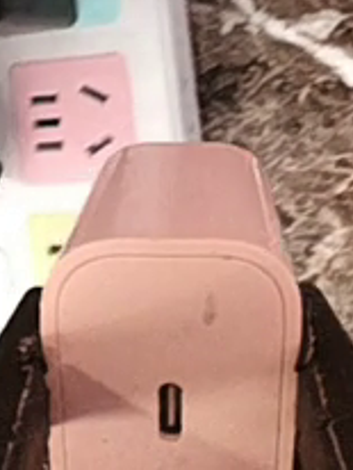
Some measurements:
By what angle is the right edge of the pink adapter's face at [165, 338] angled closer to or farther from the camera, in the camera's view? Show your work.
Normal (right, down, forward): (-0.06, 0.34, -0.94)
Result: closer by 5 deg
